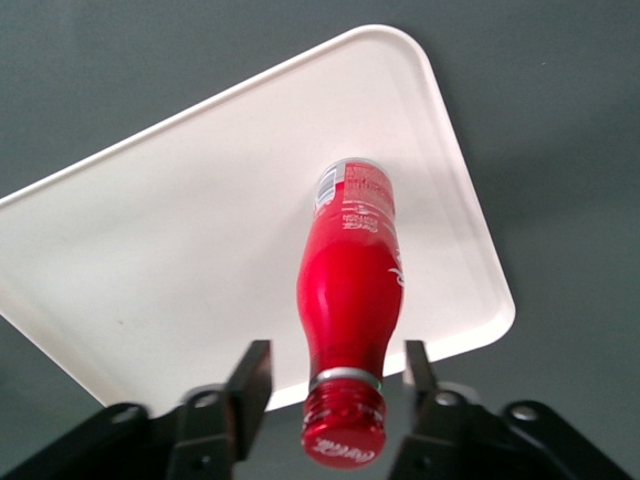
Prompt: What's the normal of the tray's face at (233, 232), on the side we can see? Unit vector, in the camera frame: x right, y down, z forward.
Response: x=-0.08, y=0.51, z=-0.86

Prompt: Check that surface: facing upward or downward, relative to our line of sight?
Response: downward

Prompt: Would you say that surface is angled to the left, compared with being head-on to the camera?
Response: yes

